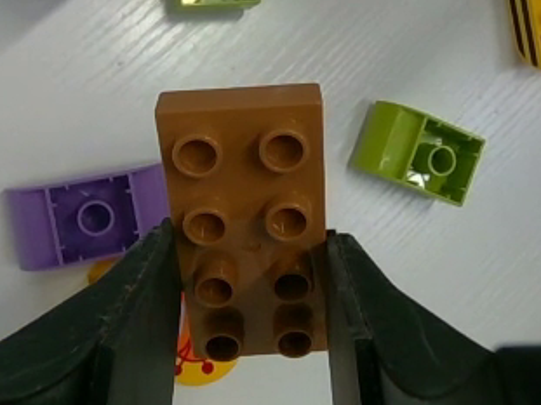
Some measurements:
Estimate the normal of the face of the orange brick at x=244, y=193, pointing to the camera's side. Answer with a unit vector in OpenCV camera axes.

[-0.01, 0.45, -0.89]

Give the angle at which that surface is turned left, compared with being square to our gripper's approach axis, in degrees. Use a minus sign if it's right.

0

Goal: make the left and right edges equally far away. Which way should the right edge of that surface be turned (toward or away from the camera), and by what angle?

Turn it 3 deg away from the camera.

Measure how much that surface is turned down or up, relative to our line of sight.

26 deg down.

